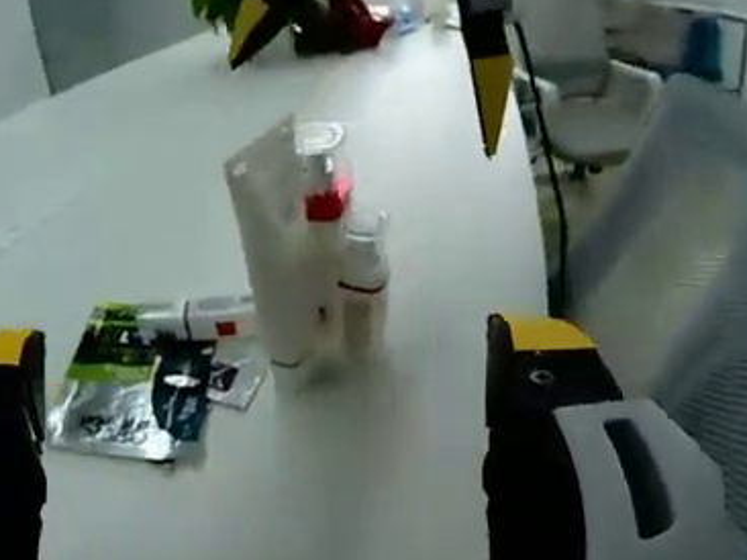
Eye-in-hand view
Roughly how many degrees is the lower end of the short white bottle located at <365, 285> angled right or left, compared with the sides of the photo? 0 degrees
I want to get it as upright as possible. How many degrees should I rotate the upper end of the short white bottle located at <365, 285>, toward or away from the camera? turn it toward the camera by 1 degree
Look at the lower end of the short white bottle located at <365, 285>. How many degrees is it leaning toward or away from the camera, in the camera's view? away from the camera by 44 degrees
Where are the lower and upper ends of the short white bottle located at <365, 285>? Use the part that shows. <364, 360> and <364, 209>
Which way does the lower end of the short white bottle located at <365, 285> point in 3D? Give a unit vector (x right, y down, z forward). (0.01, 0.75, 0.67)
